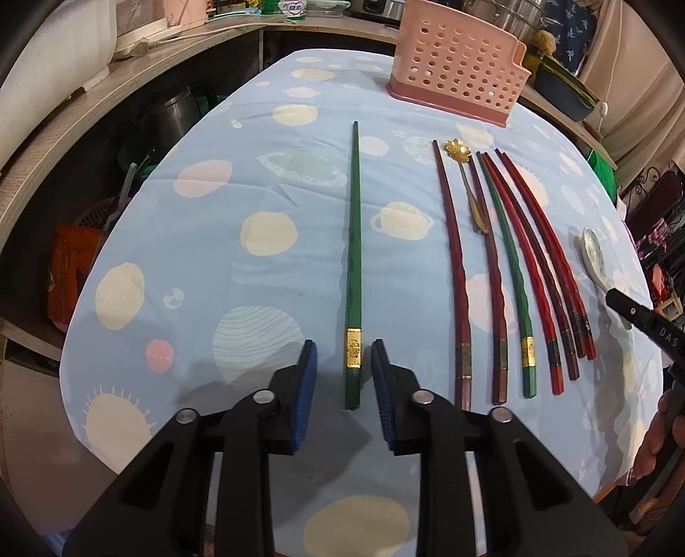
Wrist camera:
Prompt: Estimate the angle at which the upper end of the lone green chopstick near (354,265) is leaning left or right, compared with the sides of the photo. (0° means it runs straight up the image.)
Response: 1 deg right

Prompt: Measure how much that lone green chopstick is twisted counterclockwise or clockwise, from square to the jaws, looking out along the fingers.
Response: 3 deg clockwise

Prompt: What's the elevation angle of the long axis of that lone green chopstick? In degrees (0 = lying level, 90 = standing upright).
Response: 1 deg

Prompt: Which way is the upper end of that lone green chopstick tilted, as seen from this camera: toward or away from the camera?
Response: Away from the camera

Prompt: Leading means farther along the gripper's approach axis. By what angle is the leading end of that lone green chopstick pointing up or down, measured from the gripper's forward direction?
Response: 46 deg up

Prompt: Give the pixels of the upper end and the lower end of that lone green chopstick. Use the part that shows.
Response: (354,121) and (351,410)

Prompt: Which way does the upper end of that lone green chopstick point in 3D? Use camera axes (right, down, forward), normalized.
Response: [0.03, -0.88, 0.48]

